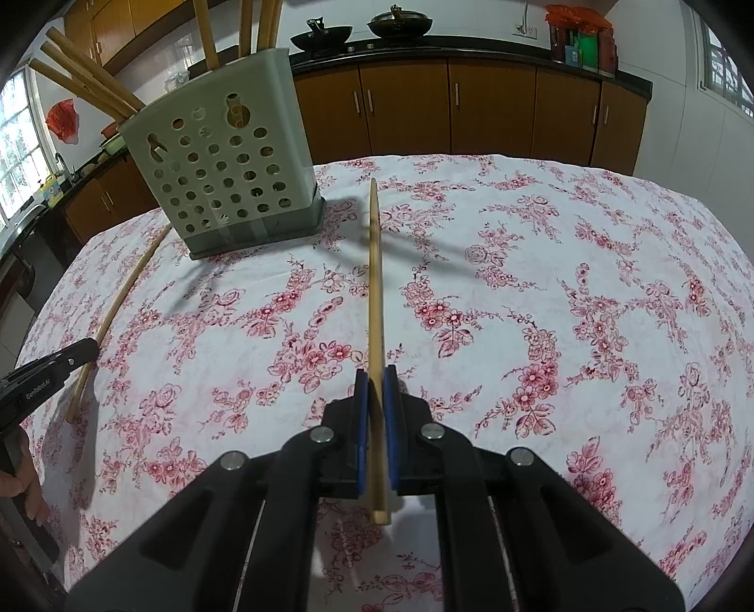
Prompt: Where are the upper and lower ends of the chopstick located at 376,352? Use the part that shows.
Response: 374,179 and 378,524

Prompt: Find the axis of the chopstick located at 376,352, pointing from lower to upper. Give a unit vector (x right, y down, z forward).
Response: (-0.01, -0.74, 0.67)

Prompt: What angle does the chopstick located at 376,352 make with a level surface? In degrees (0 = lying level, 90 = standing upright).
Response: 2 degrees.

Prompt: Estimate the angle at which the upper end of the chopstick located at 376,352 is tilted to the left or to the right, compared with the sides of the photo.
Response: 1 degree to the left.

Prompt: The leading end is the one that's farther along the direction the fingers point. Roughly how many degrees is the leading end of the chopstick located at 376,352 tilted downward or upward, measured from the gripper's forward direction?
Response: 33 degrees upward.

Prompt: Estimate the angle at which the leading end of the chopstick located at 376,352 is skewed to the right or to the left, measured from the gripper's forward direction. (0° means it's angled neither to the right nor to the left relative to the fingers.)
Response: 1 degree to the left.

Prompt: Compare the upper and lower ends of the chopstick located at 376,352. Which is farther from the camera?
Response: The upper end.

